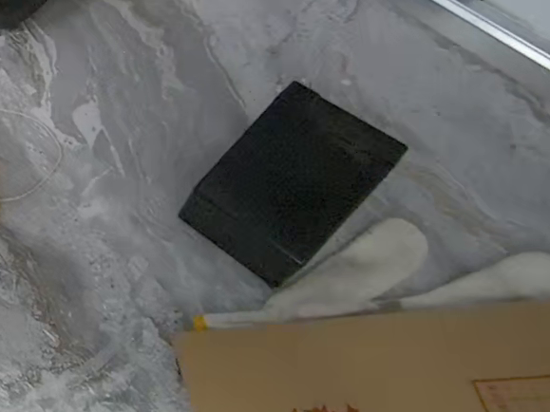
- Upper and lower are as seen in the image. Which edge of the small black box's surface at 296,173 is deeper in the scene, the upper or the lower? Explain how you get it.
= Normal (right, down, forward): [0.31, -0.35, -0.88]
Result: Upper.
